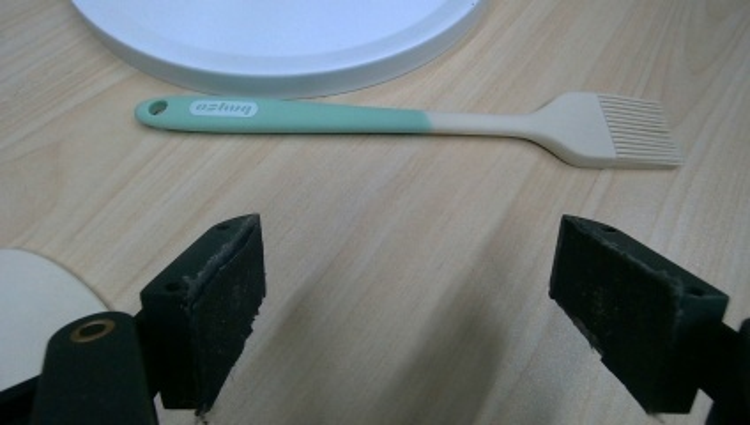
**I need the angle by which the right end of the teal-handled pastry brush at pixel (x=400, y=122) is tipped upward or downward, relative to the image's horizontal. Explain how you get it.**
Ends: right (x=687, y=133); left (x=134, y=113)
Result: Down by 2°

